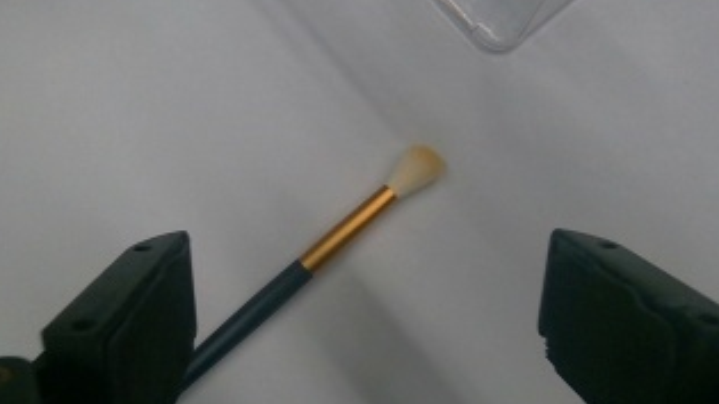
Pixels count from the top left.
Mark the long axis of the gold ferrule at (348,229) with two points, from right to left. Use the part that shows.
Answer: (392,191) and (304,266)
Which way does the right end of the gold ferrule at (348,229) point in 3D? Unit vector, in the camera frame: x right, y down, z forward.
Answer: x=0.75, y=-0.65, z=0.12
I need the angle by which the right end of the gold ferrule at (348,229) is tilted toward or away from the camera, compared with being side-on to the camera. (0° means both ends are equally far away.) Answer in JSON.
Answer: {"direction": "away", "degrees": 4}
